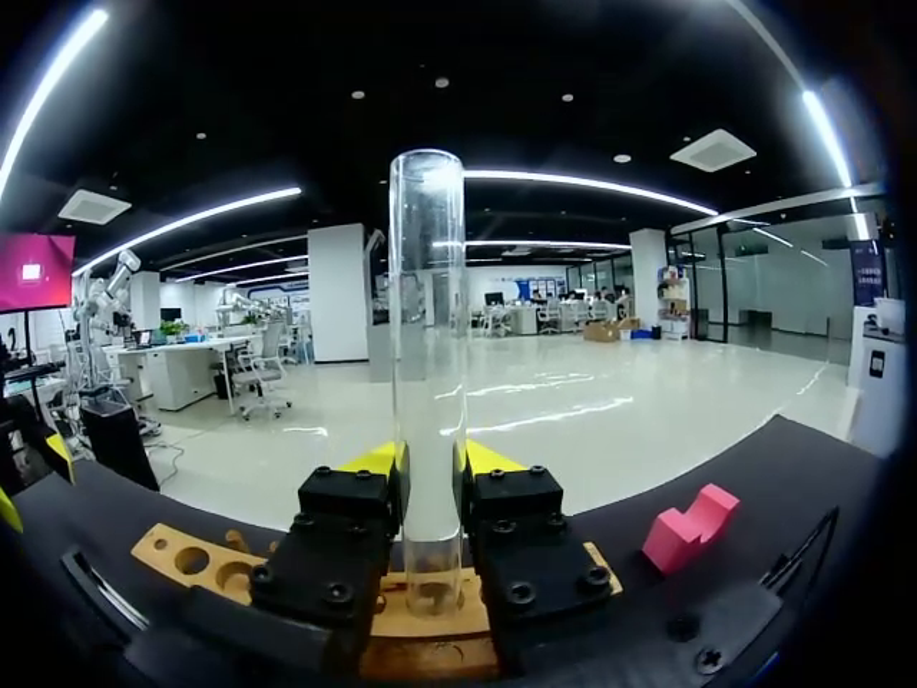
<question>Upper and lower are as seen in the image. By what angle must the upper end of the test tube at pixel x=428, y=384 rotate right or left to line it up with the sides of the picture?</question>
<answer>Turn it right by 1 degree.</answer>
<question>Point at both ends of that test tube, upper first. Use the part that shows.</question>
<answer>x=428, y=149 and x=434, y=615</answer>
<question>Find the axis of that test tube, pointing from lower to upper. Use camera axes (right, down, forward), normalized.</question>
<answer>[-0.01, -1.00, -0.04]</answer>
